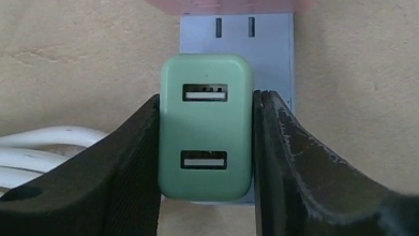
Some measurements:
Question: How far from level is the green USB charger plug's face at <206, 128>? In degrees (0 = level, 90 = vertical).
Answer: 7°

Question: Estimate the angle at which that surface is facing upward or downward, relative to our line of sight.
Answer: 3° downward

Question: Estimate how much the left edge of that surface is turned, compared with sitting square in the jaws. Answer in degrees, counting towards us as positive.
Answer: -6

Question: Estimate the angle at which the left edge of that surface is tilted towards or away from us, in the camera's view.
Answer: 10° away from us

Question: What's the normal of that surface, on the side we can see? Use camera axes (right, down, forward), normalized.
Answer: [-0.16, 0.03, -0.99]

